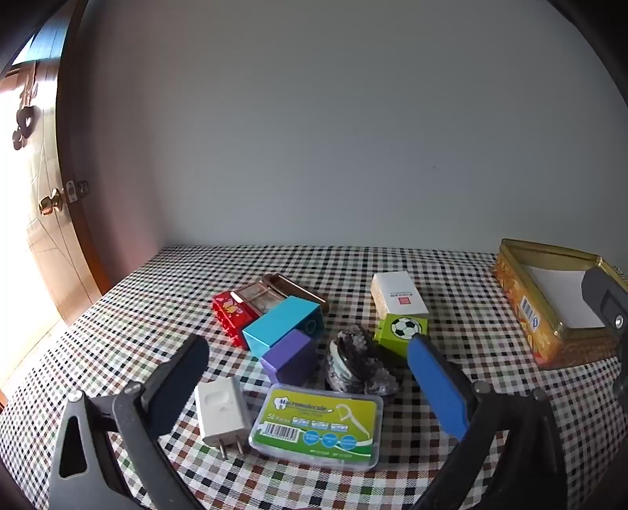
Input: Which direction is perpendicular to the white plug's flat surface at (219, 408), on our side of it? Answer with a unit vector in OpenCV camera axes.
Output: x=0.00, y=-0.89, z=-0.45
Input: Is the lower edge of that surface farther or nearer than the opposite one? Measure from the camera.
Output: Nearer.
